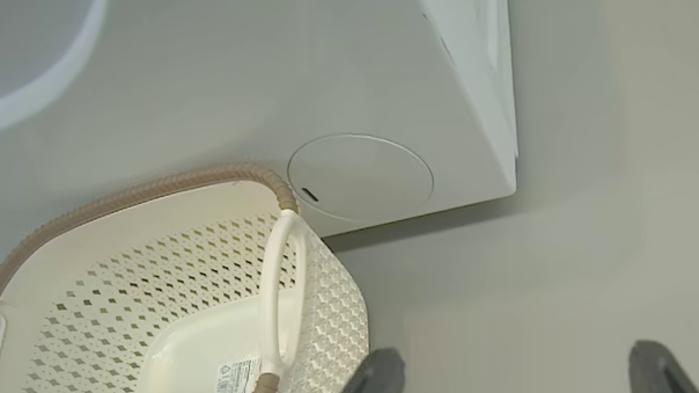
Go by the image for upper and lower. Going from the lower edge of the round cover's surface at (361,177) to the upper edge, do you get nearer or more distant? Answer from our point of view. nearer
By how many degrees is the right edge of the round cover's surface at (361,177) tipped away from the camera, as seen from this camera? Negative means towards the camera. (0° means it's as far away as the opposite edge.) -5
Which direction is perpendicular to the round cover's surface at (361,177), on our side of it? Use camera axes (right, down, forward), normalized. (-0.07, 0.81, -0.59)
